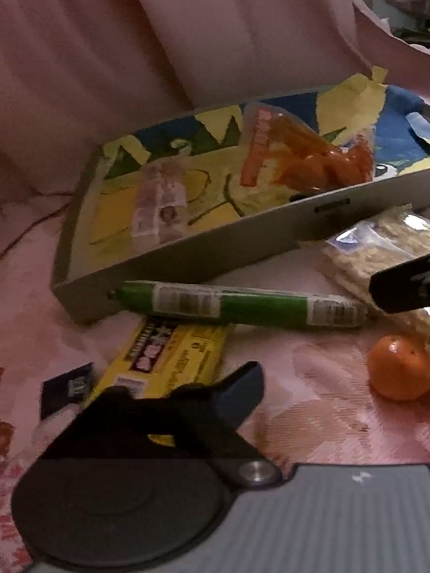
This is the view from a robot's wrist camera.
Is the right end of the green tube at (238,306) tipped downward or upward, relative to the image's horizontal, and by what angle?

Down by 5 degrees

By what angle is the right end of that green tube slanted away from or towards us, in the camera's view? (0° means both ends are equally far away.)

Towards by 3 degrees

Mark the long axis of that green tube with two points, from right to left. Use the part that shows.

(366,317) and (112,293)

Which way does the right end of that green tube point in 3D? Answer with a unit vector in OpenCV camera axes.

x=0.99, y=0.09, z=-0.12

